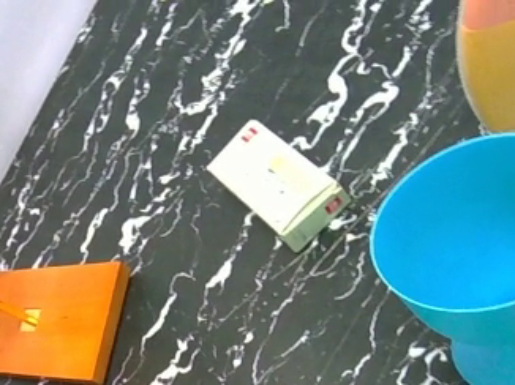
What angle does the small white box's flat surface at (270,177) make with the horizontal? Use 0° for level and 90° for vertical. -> 2°
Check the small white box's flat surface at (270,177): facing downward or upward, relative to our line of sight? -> up
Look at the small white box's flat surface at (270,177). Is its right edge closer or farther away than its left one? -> closer
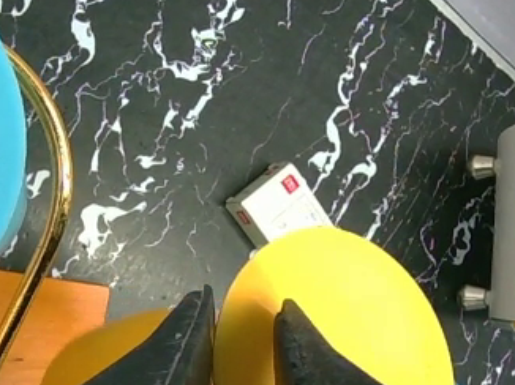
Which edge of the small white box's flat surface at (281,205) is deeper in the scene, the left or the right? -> right
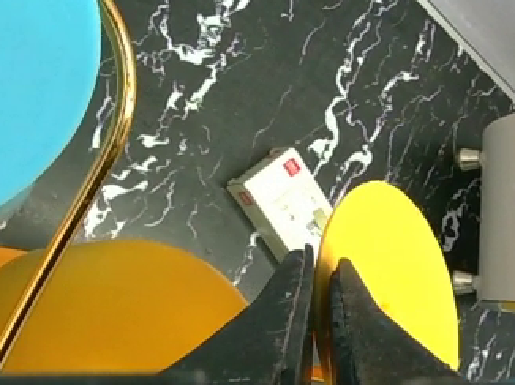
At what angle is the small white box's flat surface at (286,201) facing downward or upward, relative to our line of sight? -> up by 3°
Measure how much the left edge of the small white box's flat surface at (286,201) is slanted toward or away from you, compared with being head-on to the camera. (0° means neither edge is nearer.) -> toward by 26°
